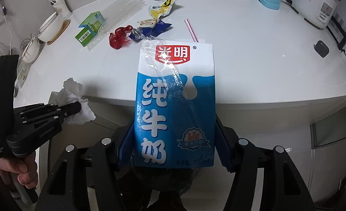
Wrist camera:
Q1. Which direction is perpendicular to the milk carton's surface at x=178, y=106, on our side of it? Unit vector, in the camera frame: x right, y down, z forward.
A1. x=0.01, y=-0.07, z=-1.00

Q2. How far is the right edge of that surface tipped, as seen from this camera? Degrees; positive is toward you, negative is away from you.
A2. -3

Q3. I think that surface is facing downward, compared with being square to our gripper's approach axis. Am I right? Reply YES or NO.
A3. NO

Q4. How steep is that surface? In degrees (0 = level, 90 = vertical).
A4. 17 degrees

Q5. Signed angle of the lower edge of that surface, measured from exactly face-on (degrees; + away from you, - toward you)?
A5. -4

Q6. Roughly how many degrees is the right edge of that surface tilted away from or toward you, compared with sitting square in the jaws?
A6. Away from me by 2 degrees

